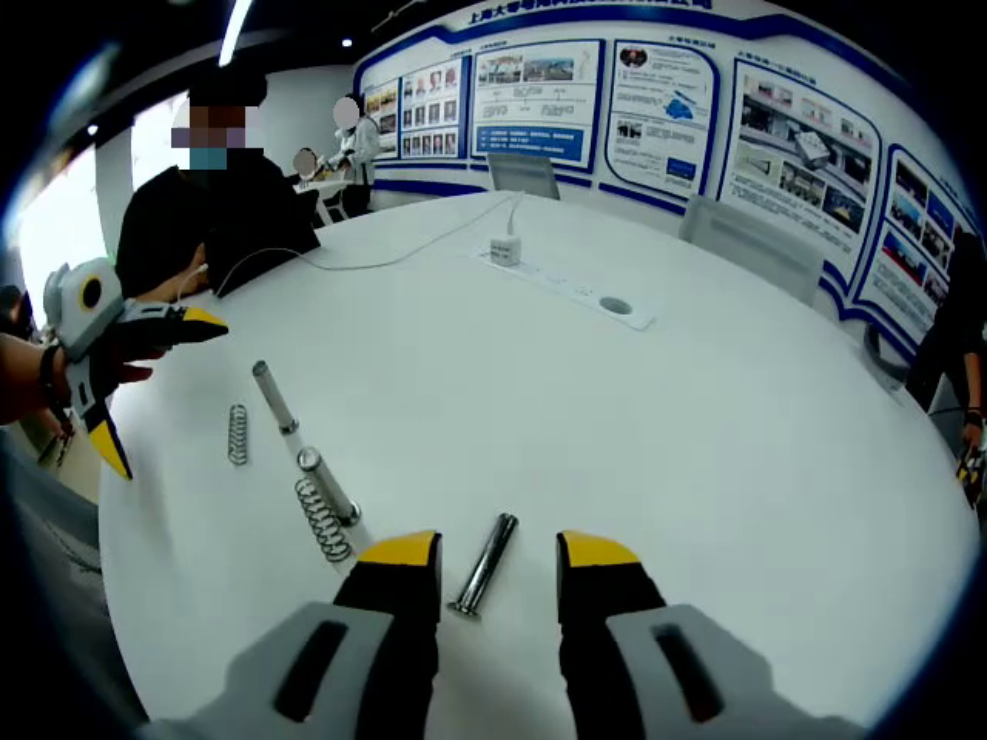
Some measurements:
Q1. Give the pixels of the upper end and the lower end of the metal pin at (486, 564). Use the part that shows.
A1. (509, 514) and (462, 613)

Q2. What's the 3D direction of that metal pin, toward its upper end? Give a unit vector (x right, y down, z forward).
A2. (0.39, -0.57, 0.72)

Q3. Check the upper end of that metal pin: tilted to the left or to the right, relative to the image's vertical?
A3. right

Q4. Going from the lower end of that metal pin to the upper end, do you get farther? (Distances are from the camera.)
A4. yes

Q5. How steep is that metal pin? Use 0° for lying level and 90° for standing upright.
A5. 0 deg

